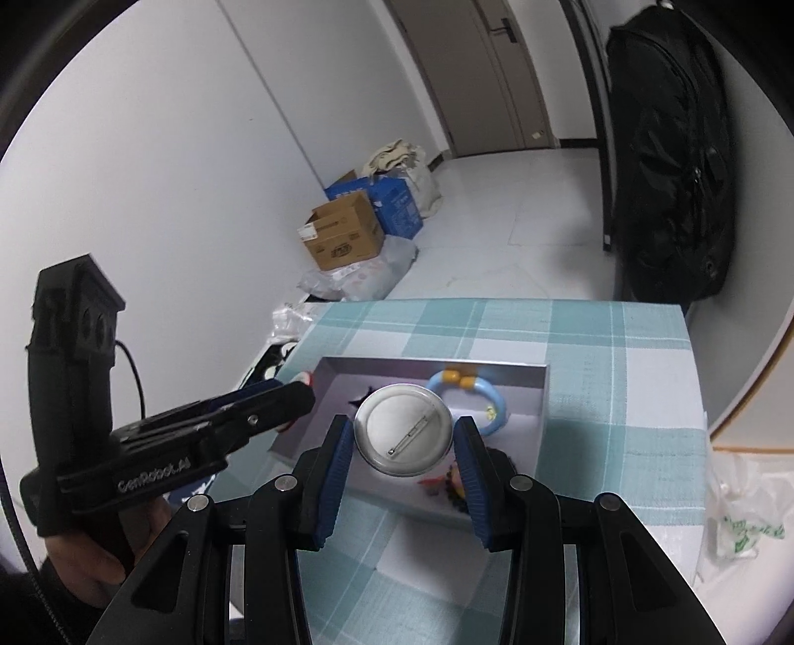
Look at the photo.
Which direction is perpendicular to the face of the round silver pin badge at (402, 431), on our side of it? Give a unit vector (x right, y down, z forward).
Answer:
x=-0.02, y=-0.58, z=-0.81
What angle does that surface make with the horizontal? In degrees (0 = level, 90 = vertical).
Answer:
25 degrees
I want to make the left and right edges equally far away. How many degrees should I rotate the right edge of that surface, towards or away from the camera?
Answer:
0 degrees
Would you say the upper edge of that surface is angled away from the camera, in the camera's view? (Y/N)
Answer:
Y
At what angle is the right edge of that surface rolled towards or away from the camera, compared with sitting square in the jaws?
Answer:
0 degrees
